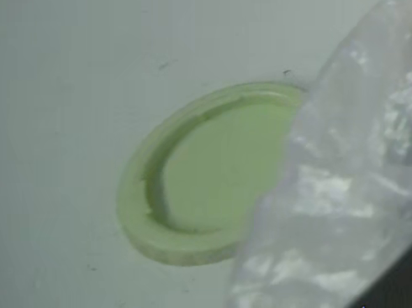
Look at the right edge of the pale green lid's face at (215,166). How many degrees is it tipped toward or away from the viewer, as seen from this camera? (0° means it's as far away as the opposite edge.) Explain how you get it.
Normal (right, down, forward): x=-0.09, y=-0.36, z=-0.93
Result: toward the viewer by 5 degrees
